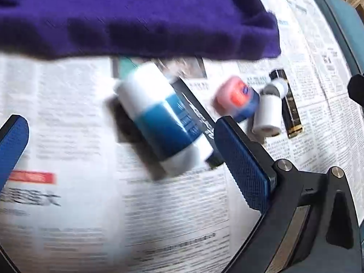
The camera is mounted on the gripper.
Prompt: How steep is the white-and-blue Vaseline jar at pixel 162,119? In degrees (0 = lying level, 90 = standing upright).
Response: 2 degrees

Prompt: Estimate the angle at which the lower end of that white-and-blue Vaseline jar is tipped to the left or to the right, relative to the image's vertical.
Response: 31 degrees right

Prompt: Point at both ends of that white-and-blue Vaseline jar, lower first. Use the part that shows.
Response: 192,168 and 132,70

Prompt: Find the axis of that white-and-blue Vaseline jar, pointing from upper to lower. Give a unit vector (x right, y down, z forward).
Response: x=0.52, y=0.84, z=0.12

